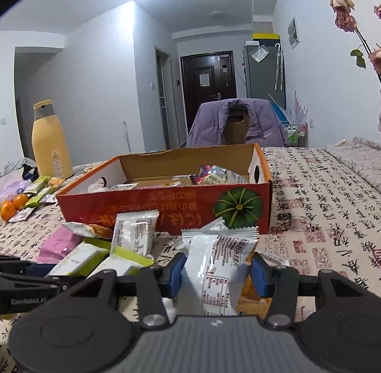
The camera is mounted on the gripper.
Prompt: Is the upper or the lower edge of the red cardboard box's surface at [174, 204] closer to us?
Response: the upper edge

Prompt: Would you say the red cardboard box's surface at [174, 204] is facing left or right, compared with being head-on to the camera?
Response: left

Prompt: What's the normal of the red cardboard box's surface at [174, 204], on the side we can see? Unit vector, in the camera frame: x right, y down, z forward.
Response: [-0.20, 0.42, -0.88]

